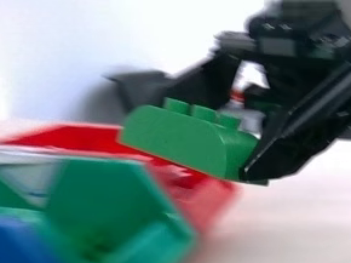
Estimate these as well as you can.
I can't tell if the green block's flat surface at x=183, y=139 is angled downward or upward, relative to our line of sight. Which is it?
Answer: up
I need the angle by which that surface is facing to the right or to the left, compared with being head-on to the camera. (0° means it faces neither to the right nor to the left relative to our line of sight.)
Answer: 41 deg left
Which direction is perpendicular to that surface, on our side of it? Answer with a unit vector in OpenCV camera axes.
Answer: (-0.66, -0.12, -0.74)
